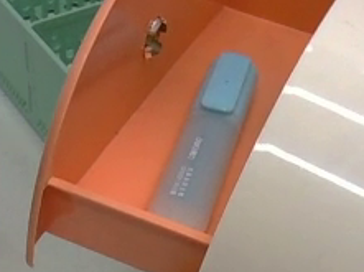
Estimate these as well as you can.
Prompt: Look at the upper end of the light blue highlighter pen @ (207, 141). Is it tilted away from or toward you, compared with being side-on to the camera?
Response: Away.

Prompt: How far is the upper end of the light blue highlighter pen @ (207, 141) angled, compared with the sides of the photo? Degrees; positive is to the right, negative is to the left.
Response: 20

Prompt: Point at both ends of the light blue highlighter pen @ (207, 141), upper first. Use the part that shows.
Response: (238, 53) and (177, 221)

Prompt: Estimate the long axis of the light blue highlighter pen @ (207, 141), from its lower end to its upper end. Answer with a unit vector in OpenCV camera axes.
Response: x=0.24, y=-0.60, z=0.77

